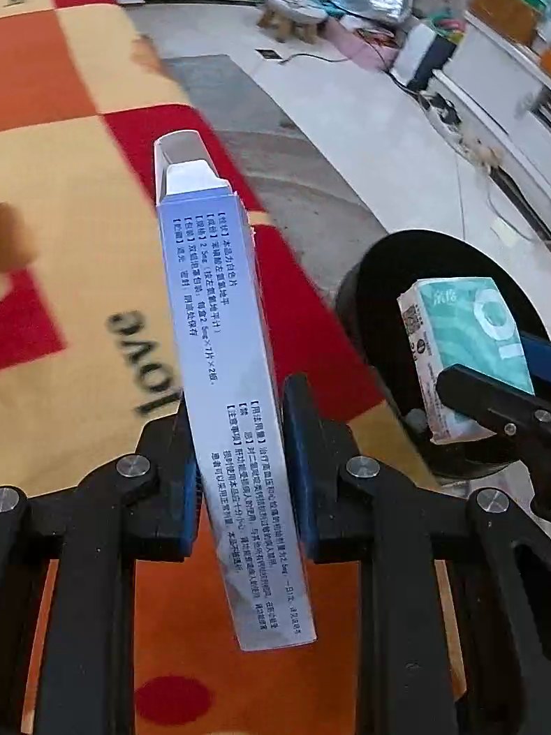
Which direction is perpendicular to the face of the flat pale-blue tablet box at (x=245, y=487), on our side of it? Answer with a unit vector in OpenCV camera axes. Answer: [0.06, 0.05, -1.00]
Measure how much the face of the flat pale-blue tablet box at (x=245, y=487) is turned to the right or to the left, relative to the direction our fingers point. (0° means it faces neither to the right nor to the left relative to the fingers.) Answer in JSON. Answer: {"direction": "left", "degrees": 1}
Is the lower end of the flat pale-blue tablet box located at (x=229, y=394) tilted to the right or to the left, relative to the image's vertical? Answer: right
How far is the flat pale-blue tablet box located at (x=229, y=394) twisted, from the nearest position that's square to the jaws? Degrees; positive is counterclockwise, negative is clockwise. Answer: 10
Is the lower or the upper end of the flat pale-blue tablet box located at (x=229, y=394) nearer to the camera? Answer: upper
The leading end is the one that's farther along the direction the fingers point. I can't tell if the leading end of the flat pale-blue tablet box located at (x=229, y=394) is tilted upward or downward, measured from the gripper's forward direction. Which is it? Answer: up
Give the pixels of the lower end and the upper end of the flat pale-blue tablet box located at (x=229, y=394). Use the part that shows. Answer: (x=277, y=650) and (x=189, y=131)
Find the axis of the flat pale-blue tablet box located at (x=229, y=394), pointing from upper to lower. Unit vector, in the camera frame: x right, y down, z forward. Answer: [0.16, 0.98, 0.07]
